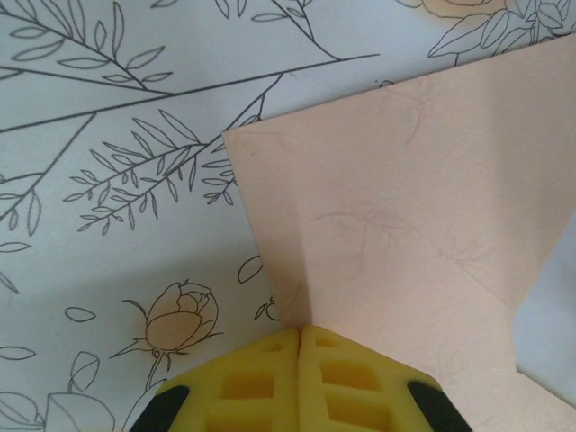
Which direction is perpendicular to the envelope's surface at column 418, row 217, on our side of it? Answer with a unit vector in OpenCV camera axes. [0.22, 0.17, -0.96]
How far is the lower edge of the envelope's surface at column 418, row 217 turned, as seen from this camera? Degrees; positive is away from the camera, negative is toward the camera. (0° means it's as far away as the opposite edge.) 12
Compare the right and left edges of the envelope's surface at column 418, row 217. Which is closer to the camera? left
